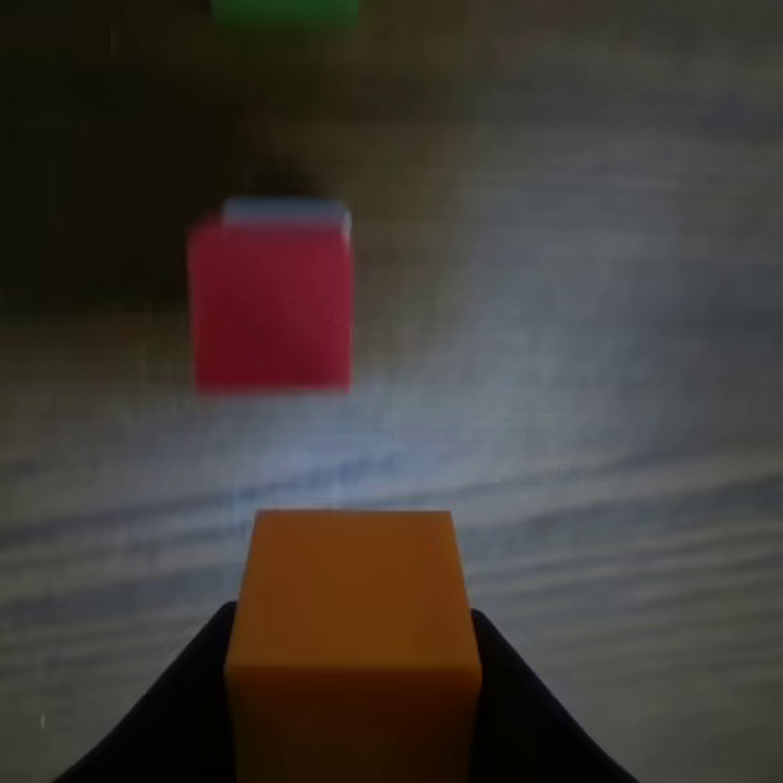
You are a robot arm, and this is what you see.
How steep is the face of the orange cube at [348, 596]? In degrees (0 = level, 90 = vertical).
80 degrees
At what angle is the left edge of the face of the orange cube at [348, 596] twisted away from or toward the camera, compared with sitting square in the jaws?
toward by 2 degrees
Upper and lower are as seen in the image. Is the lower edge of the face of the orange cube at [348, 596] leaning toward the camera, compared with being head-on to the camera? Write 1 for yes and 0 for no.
1
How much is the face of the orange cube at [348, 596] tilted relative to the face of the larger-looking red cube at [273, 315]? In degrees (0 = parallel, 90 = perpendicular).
81 degrees
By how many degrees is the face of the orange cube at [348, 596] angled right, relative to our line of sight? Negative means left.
2
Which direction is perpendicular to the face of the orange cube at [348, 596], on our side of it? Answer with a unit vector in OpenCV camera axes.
[0.05, -0.86, -0.50]
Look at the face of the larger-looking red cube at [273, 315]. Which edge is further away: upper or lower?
lower
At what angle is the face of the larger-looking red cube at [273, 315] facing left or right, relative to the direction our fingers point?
right by 5 degrees
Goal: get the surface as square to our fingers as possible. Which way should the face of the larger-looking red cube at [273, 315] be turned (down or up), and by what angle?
turn it down by 6 degrees
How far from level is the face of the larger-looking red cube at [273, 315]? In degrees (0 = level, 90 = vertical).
3 degrees
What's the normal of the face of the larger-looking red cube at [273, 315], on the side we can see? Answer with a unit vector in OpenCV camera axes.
[0.08, 0.36, -0.93]
